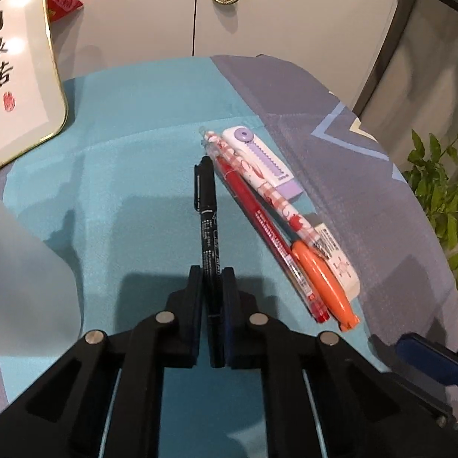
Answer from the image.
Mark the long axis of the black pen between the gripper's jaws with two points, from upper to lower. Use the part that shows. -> 202,156 and 219,367
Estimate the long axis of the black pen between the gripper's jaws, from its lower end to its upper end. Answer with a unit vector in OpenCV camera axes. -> x=-0.11, y=-0.90, z=0.43
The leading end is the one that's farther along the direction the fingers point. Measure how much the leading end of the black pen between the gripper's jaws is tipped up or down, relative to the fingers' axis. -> 46° up
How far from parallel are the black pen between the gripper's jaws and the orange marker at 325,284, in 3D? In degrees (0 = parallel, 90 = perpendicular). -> 28°
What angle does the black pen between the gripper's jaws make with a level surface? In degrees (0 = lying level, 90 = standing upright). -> 1°
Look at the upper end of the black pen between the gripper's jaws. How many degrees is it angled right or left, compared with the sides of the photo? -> 5° left
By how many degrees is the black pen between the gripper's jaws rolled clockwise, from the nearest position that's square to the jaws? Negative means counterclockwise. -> -7
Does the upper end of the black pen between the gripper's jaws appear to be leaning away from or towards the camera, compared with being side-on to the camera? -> Away from the camera
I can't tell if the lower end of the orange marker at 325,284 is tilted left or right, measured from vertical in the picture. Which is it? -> Right
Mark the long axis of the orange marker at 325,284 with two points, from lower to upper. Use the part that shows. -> 353,327 and 295,241
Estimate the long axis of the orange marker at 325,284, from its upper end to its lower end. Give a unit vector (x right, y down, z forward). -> x=0.55, y=0.80, z=-0.26
